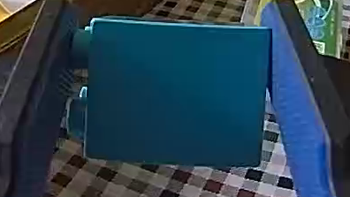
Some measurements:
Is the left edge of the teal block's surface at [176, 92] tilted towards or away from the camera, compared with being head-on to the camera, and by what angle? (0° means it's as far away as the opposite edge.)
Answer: 0 deg
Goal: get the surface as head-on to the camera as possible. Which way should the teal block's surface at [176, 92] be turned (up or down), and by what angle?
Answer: Turn it 16 deg up
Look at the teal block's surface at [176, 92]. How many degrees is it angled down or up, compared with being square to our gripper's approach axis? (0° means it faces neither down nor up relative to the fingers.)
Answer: 22 deg up
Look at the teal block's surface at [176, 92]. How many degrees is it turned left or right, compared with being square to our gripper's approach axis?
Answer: 1 deg left
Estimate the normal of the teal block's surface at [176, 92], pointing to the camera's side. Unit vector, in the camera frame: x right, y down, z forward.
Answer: [0.00, 0.28, -0.96]
